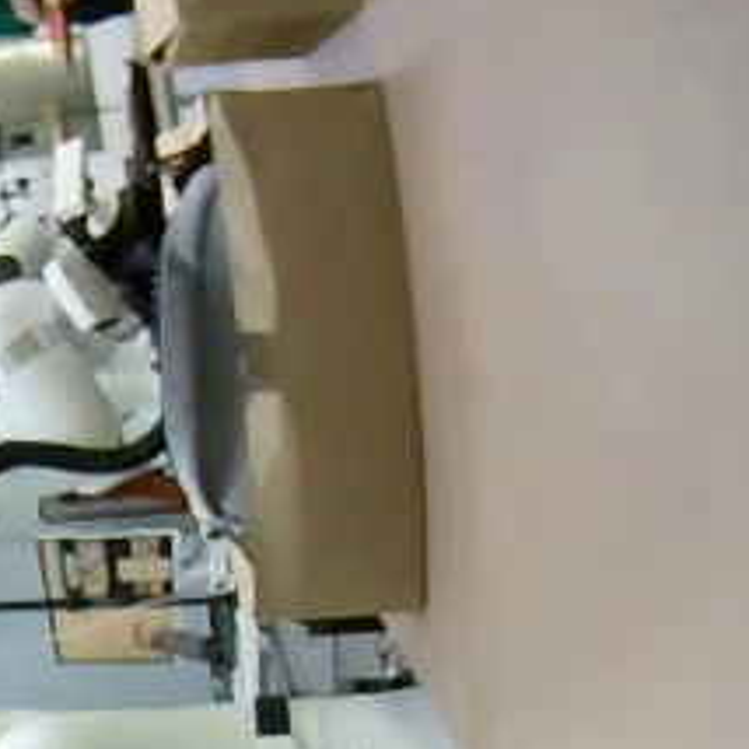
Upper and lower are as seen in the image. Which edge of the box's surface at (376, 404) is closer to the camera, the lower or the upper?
The upper edge.
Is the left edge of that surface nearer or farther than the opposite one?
Nearer.
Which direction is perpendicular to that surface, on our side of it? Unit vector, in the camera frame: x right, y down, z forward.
x=0.20, y=0.13, z=-0.97
